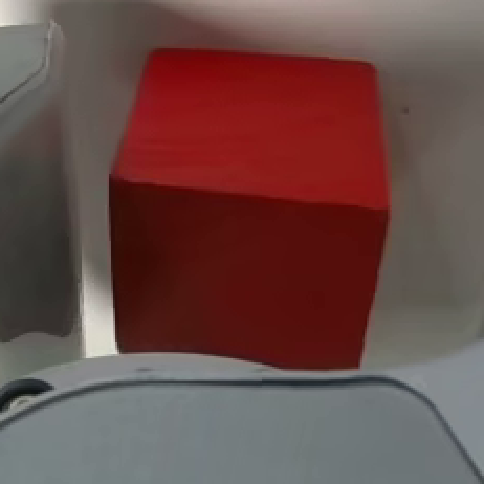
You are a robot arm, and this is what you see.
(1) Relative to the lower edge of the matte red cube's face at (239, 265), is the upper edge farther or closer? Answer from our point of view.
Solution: Closer.
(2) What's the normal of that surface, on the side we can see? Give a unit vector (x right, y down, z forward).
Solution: x=-0.02, y=0.58, z=-0.81
